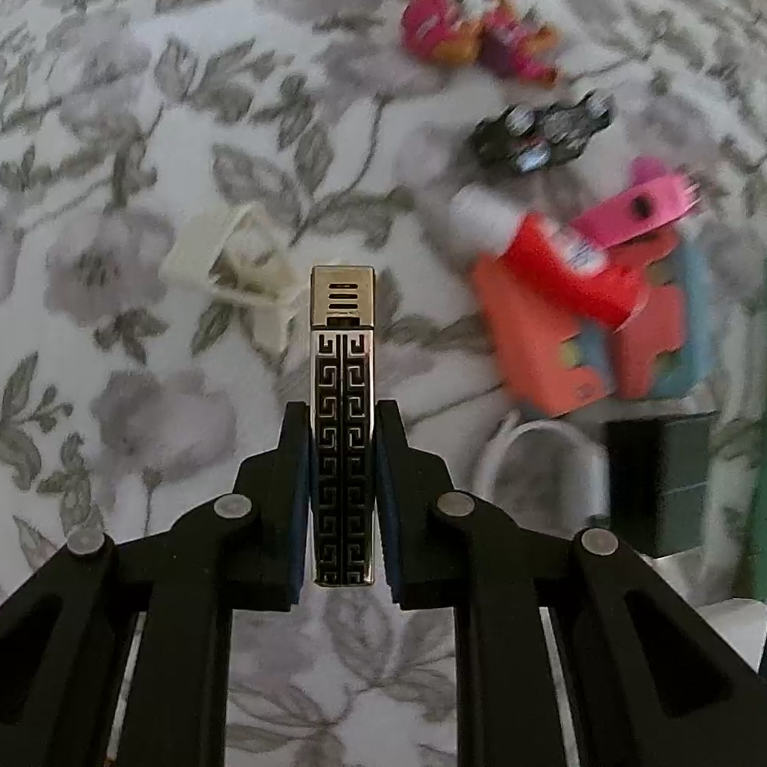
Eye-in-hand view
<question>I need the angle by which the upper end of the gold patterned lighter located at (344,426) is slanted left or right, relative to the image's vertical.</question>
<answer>1 deg left</answer>
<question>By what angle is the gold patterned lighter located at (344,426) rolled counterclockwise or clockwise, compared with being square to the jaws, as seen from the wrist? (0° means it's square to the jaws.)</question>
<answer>1 deg counterclockwise</answer>
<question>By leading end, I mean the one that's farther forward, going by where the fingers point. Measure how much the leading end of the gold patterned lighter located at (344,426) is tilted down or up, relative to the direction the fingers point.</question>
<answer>63 deg up</answer>
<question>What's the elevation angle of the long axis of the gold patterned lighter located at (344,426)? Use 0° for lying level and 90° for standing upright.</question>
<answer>5 deg</answer>
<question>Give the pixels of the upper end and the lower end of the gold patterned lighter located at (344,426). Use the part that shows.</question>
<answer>(342,265) and (346,585)</answer>
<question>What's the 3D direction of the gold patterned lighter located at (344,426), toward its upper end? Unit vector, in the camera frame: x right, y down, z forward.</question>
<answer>[-0.02, -1.00, 0.01]</answer>
